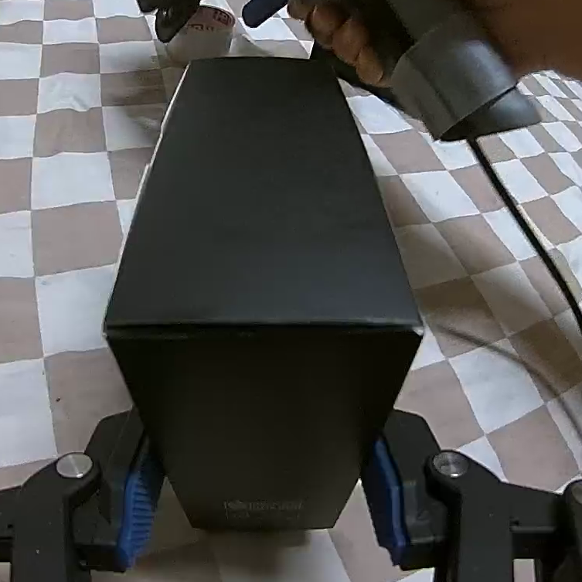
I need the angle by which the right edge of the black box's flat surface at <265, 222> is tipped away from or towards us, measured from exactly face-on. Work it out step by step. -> Normal (right, down, forward): [0.05, -0.67, -0.74]
Result: 1° away from us
